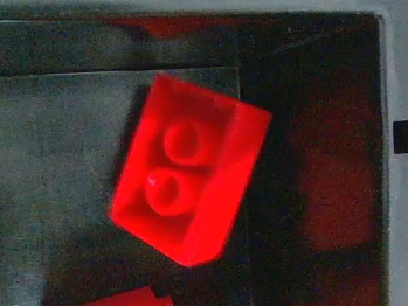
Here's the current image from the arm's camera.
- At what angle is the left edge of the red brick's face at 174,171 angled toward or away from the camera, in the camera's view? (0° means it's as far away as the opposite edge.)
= 32° away
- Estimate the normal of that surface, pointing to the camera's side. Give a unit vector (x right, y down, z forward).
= (-0.47, -0.10, -0.88)
